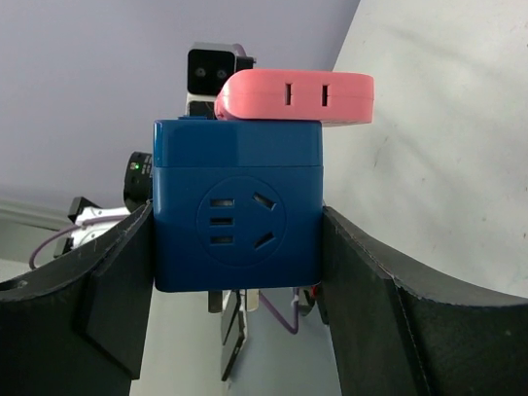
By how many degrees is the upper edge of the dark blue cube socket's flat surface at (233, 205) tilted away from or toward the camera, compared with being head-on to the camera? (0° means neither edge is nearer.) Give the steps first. Normal (right, down, forward): [0.15, 0.17, -0.97]
Result: Toward the camera by 11°.
